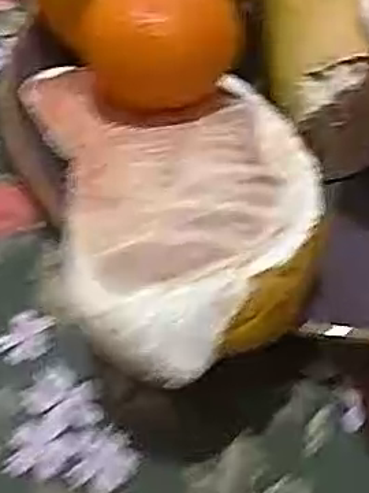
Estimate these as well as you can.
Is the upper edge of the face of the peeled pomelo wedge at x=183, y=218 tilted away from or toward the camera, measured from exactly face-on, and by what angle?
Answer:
56° away from the camera.
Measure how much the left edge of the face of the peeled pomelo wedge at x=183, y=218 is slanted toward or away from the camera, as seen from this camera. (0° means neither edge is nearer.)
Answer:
5° away from the camera.
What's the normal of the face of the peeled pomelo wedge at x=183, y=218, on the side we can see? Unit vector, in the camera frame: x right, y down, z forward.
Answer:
(-0.06, -0.80, -0.59)
